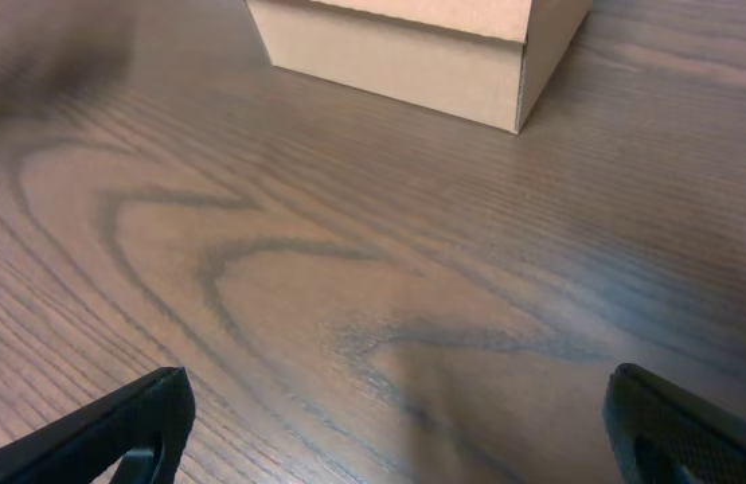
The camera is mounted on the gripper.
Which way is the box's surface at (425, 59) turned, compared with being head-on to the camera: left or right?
Left.
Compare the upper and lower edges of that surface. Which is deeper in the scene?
Lower.
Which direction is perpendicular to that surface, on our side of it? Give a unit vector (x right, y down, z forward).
[-0.51, 0.81, -0.30]
